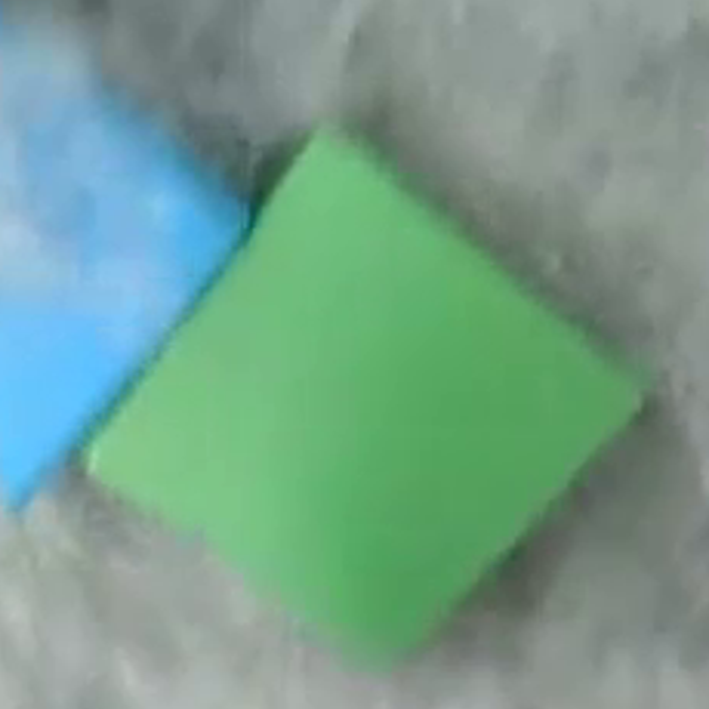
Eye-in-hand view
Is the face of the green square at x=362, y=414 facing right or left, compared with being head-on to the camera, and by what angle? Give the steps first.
Normal (right, down, forward): [0.01, 0.27, -0.96]
Result: right by 1 degree
